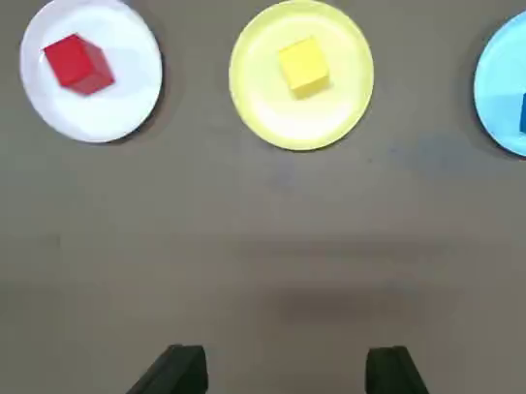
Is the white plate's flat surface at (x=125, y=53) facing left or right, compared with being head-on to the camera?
Left

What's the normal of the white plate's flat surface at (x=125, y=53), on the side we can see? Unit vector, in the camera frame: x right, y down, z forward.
[-0.16, 0.01, -0.99]

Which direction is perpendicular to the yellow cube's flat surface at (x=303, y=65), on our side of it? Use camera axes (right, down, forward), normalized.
[-0.17, 0.04, -0.99]

